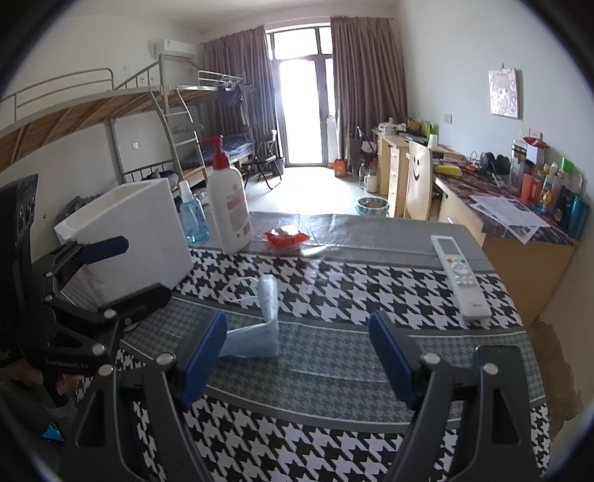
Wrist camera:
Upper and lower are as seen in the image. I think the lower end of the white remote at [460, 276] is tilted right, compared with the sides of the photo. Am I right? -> Yep
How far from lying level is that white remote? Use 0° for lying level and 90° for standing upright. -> 0°
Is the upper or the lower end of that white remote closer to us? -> Lower
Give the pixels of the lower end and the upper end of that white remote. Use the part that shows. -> [478, 323] and [438, 230]
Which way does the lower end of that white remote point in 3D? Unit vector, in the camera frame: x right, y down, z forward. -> x=-0.24, y=0.53, z=-0.82
